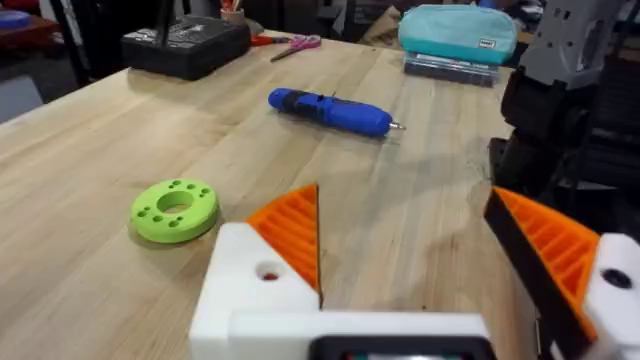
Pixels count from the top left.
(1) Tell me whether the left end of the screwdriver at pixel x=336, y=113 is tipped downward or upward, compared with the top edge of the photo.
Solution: up
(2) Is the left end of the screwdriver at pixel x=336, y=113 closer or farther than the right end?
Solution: farther
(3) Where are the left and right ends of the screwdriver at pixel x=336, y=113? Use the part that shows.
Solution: x=268, y=96 and x=404, y=130
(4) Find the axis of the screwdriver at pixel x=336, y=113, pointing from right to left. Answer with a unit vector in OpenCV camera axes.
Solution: [-0.89, -0.29, 0.34]
